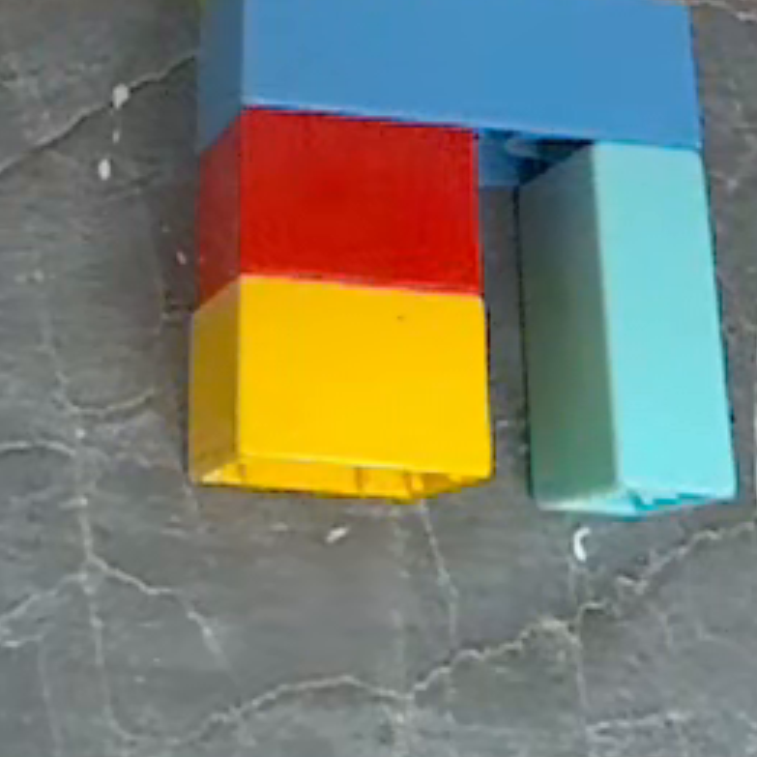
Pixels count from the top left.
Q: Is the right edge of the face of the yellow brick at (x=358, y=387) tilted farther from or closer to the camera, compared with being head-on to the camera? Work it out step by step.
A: Normal (right, down, forward): (0.28, -0.10, -0.95)
Result: Farther
